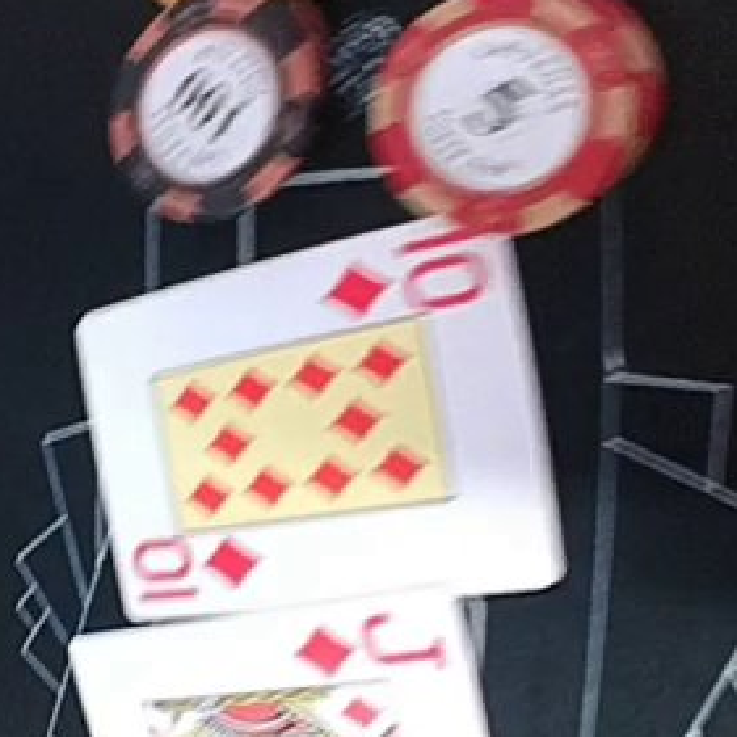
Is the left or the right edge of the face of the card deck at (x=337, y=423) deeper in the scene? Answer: The left edge.
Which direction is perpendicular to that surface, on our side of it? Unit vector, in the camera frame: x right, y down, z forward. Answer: [-0.37, 0.00, -0.93]
